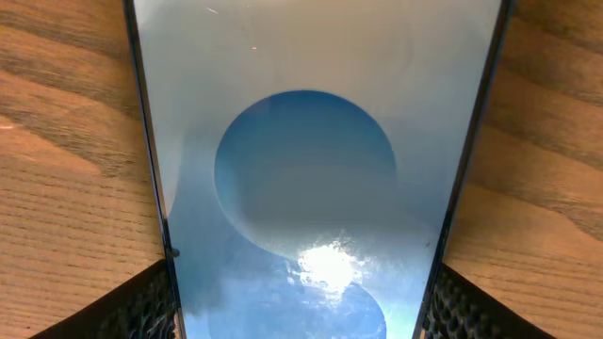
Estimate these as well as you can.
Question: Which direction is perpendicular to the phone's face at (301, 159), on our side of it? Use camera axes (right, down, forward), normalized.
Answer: x=-0.01, y=0.33, z=-0.94

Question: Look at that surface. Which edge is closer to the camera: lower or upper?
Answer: upper

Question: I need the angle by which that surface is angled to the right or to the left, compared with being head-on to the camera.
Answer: 1 degree left

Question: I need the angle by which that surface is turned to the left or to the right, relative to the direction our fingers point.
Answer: 0 degrees

